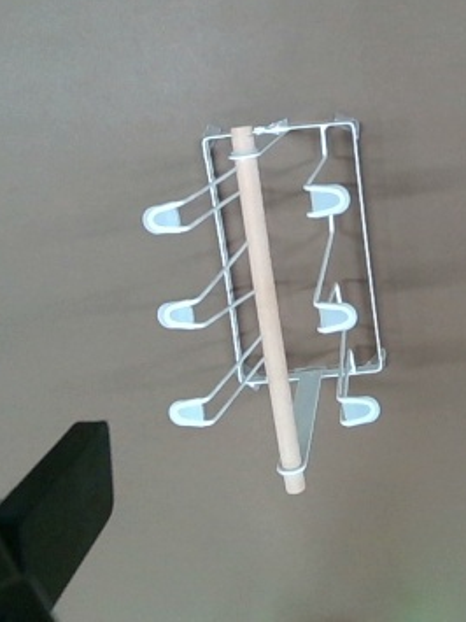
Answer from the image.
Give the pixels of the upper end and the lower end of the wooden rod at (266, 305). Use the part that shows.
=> (240, 126) and (295, 493)
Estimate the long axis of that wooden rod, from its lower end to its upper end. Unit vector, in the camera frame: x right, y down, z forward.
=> [-0.16, -0.94, -0.31]
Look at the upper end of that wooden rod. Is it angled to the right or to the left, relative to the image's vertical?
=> Left.
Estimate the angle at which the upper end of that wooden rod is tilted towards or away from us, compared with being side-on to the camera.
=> 19° towards.
